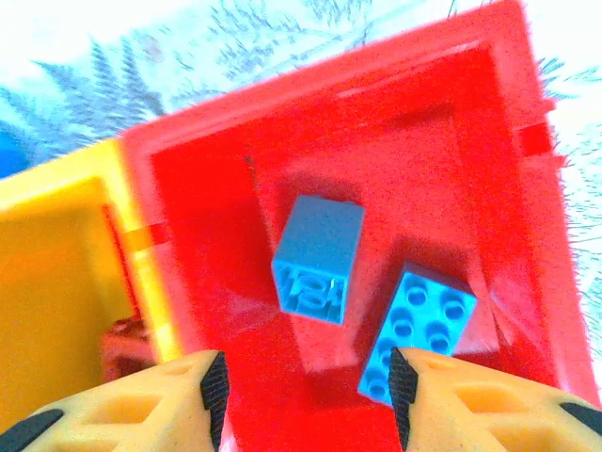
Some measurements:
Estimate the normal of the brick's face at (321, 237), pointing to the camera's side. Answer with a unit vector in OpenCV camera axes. (-0.03, -0.60, -0.80)
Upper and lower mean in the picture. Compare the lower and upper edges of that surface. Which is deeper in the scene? Upper
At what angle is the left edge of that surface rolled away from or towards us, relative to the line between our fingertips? Away by 1°
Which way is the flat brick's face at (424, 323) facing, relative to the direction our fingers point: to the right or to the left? Left
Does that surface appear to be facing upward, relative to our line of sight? No
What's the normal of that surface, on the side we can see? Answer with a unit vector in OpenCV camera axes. (-0.27, 0.12, -0.96)
